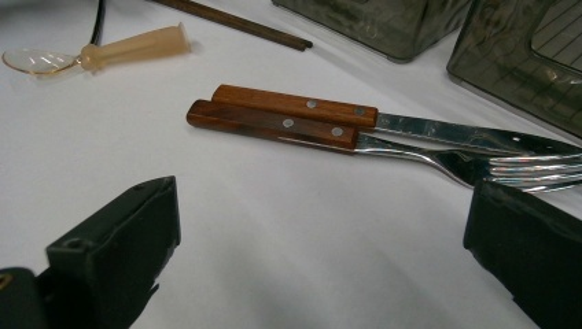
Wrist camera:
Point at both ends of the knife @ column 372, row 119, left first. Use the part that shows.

column 212, row 91 and column 580, row 156

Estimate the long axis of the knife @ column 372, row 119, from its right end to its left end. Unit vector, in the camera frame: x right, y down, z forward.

(-0.96, -0.21, 0.19)

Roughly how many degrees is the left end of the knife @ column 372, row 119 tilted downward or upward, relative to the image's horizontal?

up by 10 degrees

